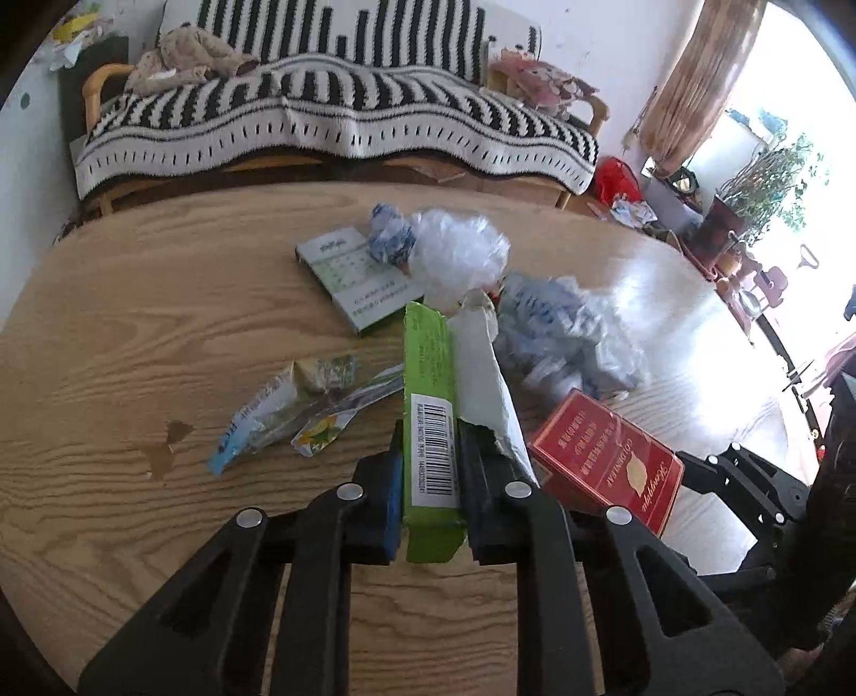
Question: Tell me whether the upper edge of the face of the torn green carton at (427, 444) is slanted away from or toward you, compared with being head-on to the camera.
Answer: Away.

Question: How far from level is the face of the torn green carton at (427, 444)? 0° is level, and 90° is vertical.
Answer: 10 degrees.

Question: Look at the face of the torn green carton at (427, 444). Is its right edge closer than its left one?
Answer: No.

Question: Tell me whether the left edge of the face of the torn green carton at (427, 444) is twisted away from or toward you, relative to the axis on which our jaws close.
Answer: Toward.

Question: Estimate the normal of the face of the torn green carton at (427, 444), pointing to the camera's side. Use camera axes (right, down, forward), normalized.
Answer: [0.26, -0.70, -0.66]

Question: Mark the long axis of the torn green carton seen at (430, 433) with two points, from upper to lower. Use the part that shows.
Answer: (428, 301) and (432, 562)

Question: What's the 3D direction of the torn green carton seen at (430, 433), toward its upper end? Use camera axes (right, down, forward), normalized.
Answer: [-0.01, -0.69, 0.73]

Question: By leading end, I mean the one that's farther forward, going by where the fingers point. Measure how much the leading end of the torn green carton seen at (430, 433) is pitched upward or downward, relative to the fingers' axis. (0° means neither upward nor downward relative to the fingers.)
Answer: Up by 28 degrees.

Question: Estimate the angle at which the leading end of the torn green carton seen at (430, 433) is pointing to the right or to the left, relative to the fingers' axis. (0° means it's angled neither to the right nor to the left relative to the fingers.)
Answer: 0 degrees.

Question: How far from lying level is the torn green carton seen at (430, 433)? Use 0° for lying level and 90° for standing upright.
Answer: 10 degrees.

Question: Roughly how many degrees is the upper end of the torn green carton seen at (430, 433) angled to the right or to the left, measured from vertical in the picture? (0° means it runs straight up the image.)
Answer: Left by 1 degree.

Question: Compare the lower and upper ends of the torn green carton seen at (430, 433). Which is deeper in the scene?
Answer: Upper.

